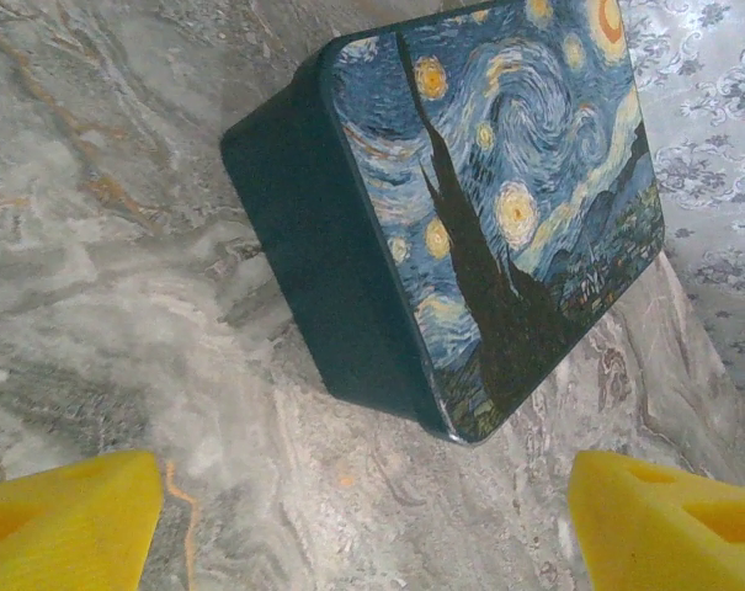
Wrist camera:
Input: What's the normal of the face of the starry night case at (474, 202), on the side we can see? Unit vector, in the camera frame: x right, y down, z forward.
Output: x=0.62, y=0.01, z=-0.79
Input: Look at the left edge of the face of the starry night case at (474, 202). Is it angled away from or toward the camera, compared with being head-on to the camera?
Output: Toward.
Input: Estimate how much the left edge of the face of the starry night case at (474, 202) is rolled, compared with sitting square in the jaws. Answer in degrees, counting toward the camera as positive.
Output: 36
